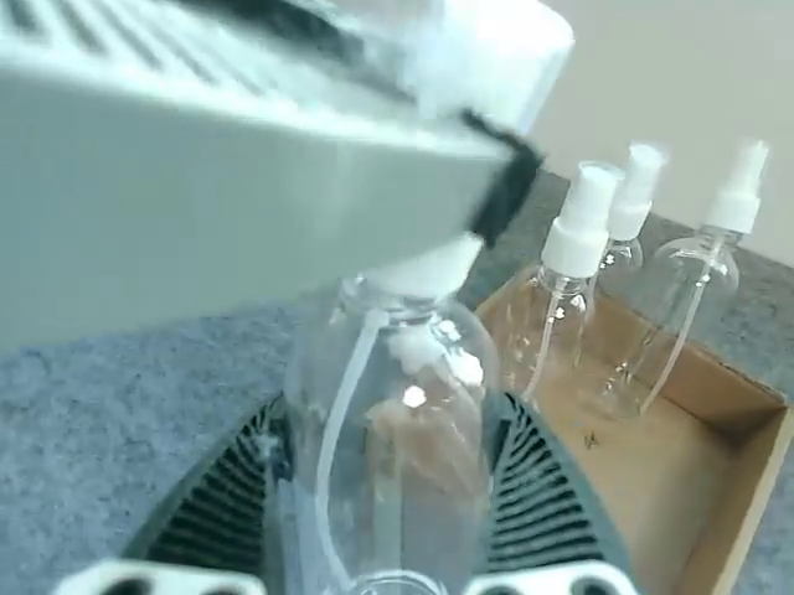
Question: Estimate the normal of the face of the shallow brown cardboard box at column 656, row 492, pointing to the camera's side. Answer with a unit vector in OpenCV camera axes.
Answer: x=0.09, y=-0.68, z=-0.73

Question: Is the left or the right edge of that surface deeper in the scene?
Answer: the right edge

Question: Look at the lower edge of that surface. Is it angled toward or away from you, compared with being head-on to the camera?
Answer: toward me

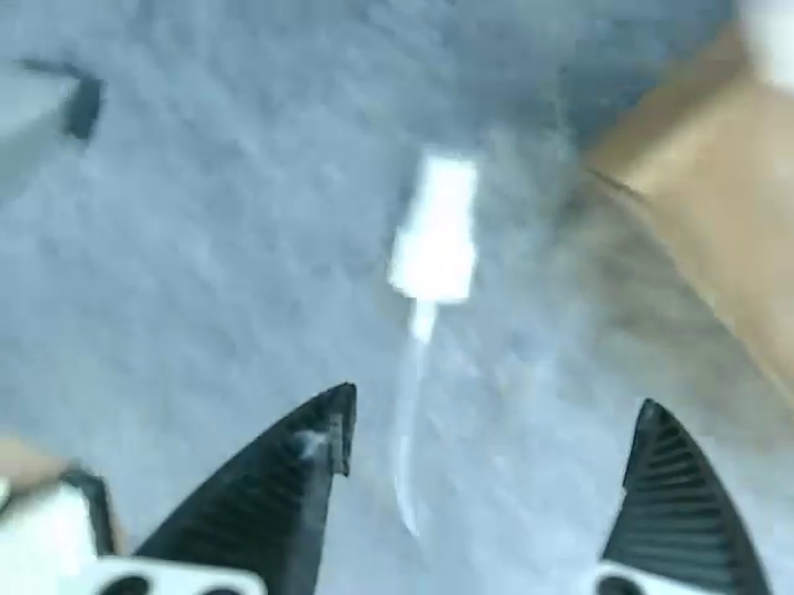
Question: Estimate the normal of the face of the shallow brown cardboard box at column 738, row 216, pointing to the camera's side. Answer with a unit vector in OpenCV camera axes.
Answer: x=-0.07, y=0.43, z=-0.90

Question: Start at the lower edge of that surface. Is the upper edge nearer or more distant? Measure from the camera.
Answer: nearer

